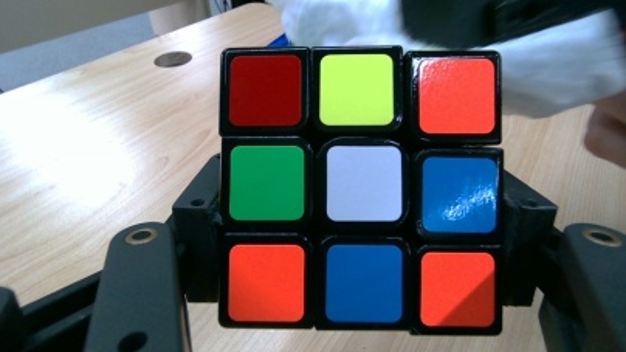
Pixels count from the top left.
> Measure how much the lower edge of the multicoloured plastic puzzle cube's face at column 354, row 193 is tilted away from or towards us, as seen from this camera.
away by 7 degrees
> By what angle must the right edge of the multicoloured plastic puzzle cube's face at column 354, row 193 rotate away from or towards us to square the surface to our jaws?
turn it away from us by 2 degrees
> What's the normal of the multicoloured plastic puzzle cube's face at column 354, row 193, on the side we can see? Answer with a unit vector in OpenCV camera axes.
[-0.04, 0.07, -1.00]
